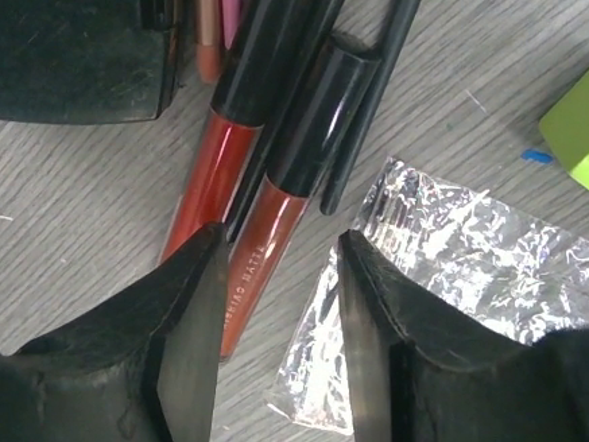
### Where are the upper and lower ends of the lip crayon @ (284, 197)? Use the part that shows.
(350, 41) and (217, 357)

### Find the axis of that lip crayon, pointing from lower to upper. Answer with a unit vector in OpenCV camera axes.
x=0.34, y=-0.76, z=-0.55

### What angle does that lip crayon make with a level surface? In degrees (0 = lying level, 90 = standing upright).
1°

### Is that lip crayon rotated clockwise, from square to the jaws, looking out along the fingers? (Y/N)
Y

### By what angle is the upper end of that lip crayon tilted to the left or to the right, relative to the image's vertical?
To the right by 23°

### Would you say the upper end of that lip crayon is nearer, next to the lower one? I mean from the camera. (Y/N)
Y

